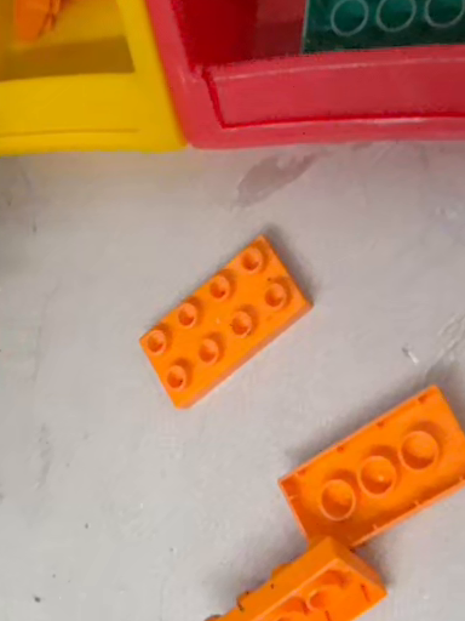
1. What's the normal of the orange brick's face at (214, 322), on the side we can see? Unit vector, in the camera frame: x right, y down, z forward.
[-0.38, -0.16, -0.91]
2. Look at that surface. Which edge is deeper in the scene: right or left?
Left
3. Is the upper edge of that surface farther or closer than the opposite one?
Farther
